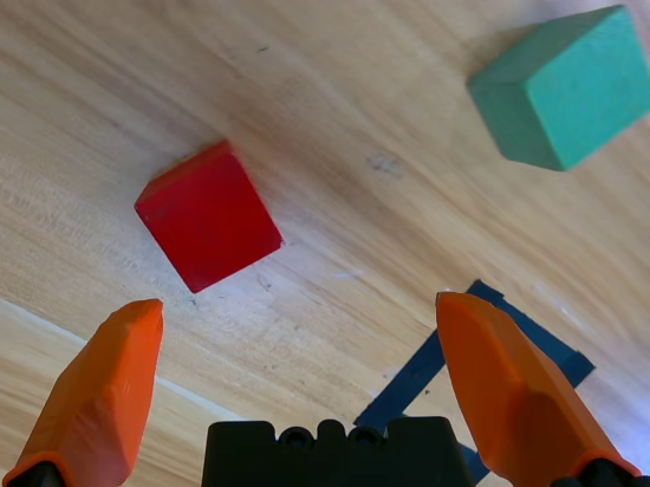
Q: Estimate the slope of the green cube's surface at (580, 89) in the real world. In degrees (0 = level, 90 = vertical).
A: 1 degree
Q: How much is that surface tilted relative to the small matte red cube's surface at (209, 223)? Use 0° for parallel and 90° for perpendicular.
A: 0 degrees
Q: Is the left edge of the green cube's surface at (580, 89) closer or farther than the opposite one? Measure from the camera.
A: closer
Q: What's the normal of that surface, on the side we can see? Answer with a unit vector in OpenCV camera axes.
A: x=0.21, y=0.29, z=-0.93
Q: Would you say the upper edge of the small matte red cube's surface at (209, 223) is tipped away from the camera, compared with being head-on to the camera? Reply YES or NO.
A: NO
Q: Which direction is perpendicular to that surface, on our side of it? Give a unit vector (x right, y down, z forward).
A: x=0.21, y=0.28, z=-0.94
